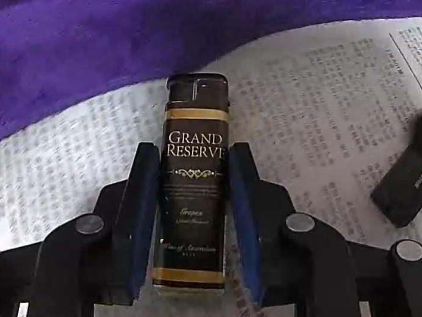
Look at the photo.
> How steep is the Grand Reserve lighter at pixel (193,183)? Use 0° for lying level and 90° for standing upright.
3°
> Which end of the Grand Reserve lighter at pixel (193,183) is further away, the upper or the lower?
upper
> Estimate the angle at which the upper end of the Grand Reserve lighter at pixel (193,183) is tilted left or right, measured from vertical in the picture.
right by 1°
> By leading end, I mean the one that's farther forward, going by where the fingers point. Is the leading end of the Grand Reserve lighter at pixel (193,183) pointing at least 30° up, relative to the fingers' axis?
yes
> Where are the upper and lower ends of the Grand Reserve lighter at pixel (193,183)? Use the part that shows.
(194,73) and (191,293)
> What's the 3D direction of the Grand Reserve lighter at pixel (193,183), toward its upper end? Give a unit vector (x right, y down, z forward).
[0.00, -0.96, 0.28]
